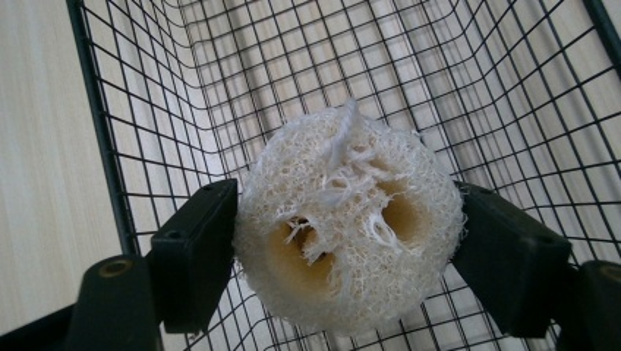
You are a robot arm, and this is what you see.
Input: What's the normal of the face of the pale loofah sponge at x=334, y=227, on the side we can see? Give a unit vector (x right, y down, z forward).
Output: (-0.02, 0.16, -0.99)
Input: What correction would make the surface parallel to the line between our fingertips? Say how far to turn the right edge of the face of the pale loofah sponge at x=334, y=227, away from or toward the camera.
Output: turn it 2 degrees away from the camera
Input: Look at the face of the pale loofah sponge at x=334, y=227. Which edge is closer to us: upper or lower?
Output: upper
